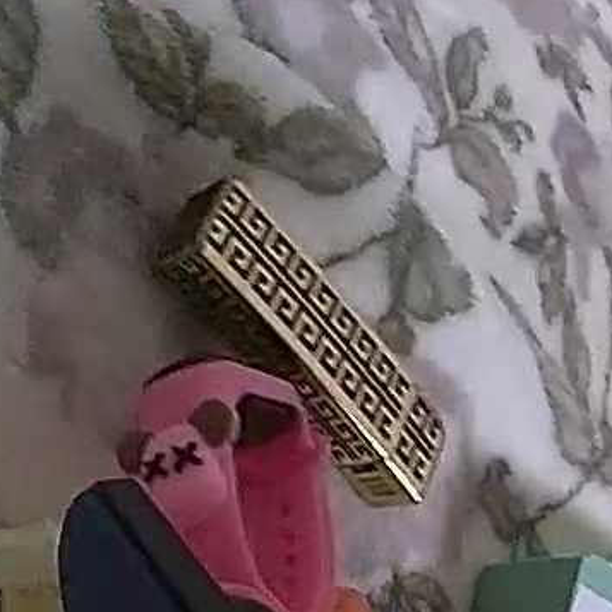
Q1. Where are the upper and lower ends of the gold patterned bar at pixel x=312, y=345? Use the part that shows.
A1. x=182, y=205 and x=433, y=490

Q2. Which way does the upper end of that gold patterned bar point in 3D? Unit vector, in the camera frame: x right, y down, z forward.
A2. x=-0.62, y=-0.65, z=-0.43

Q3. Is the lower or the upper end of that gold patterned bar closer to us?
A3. the upper end

